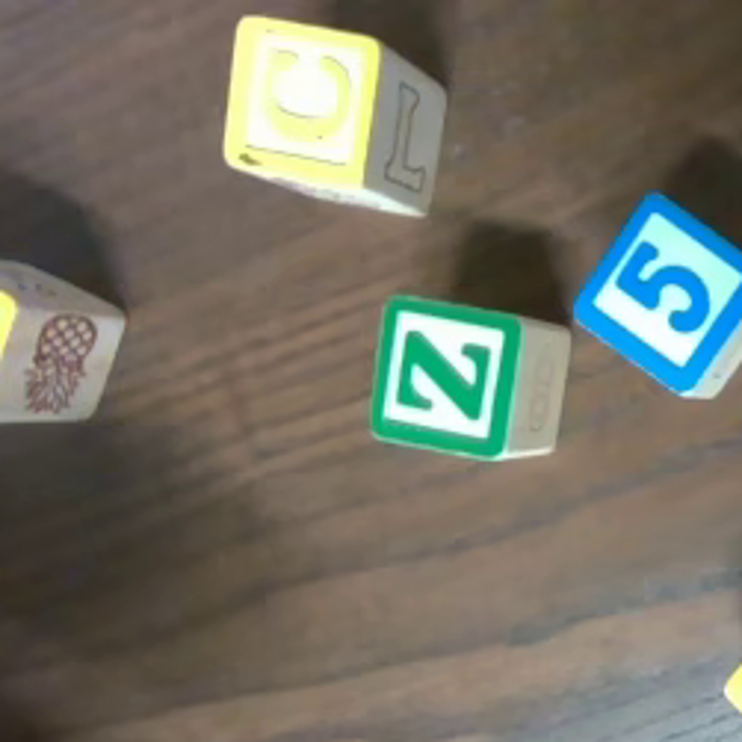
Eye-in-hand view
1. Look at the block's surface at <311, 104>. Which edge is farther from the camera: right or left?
Left
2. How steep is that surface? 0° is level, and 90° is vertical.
3°
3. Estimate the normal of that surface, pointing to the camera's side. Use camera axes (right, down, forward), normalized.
(-0.48, 0.01, -0.88)
